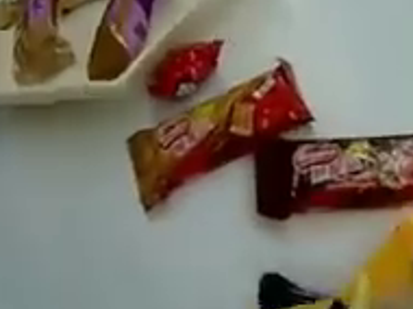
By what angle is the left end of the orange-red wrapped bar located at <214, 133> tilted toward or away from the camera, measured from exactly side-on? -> 8° away
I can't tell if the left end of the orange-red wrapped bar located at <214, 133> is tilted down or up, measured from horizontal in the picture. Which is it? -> Down
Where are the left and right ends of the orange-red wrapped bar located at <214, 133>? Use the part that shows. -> <129, 177> and <301, 91>
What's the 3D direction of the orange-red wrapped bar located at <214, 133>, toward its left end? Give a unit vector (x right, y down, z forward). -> x=-0.89, y=0.44, z=0.16
